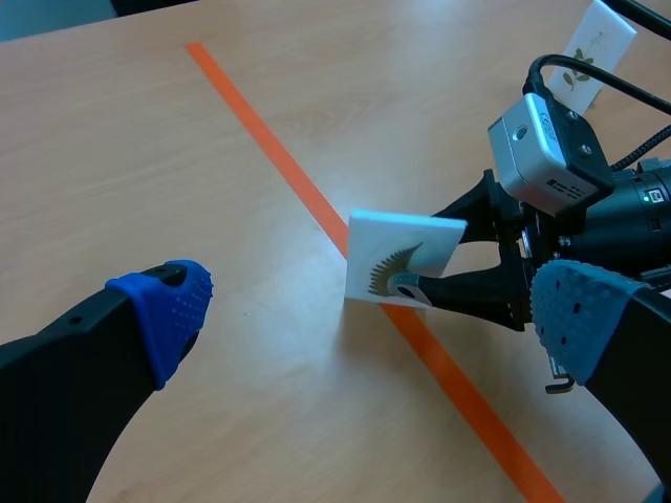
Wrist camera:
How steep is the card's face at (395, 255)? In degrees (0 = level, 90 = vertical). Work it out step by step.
Normal (right, down, forward): x=-0.12, y=0.80, z=-0.59
Up: x=0.05, y=-0.53, z=-0.85
Result: 86°
